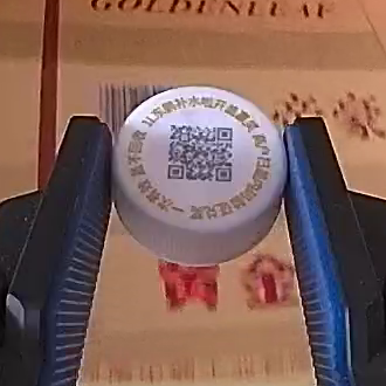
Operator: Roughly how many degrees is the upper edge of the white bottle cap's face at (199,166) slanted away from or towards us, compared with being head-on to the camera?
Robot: 18 degrees away from us
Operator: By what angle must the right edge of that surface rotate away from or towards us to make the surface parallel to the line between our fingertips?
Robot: turn it 3 degrees towards us
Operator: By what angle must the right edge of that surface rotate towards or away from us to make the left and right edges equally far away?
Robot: turn it 3 degrees towards us
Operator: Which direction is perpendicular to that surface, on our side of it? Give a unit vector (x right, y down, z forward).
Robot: (0.05, -0.27, -0.96)
